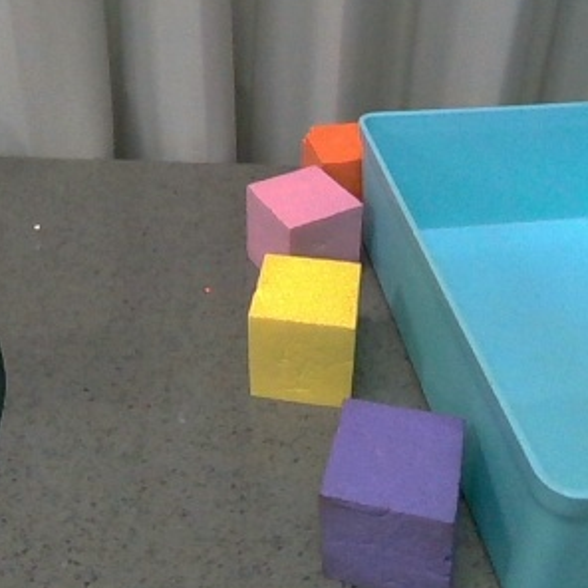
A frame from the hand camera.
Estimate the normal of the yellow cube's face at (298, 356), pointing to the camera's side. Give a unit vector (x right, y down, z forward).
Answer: x=-0.14, y=0.66, z=-0.74
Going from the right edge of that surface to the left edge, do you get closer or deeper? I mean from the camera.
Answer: Deeper
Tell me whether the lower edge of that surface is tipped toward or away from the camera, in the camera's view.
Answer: Away
